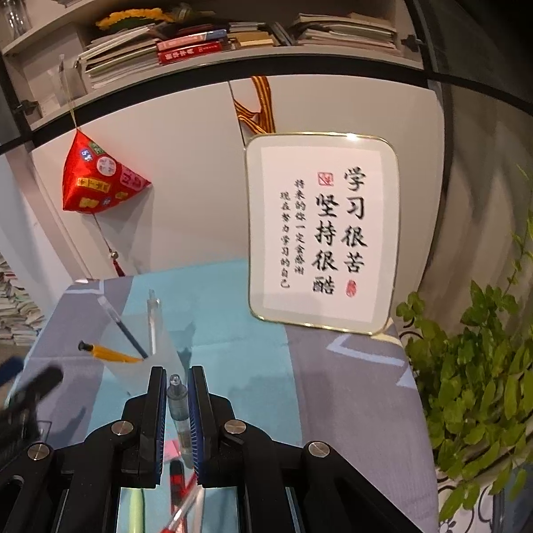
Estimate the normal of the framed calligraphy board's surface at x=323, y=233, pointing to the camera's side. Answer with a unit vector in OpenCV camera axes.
(-0.22, 0.20, -0.96)
